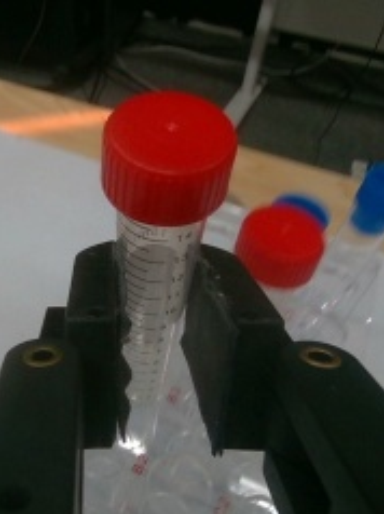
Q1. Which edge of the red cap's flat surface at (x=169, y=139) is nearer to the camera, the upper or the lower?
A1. Lower.

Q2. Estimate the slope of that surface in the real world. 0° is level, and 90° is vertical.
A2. 11 deg.

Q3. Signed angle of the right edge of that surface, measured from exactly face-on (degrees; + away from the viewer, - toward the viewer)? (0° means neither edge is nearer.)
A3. 12

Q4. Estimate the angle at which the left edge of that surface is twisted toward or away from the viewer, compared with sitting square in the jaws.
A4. Toward by 2 deg.

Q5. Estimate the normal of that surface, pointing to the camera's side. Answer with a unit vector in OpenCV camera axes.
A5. (0.20, -0.53, -0.83)

